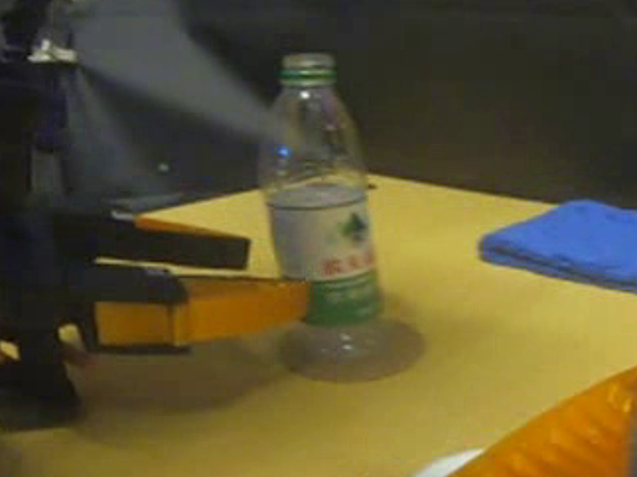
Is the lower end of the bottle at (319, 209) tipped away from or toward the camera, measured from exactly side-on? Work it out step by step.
Ends: lower (358, 362); upper (300, 53)
Axis, upper to lower (right, down, forward): [0.18, 0.95, 0.25]
Result: away
